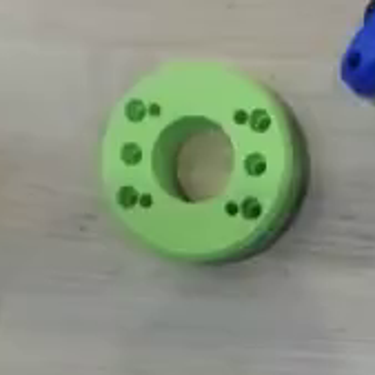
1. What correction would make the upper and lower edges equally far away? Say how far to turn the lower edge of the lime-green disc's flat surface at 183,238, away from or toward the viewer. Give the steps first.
Normal (right, down, forward): (-0.43, -0.19, -0.88)
Result: Turn it 9° away from the viewer.
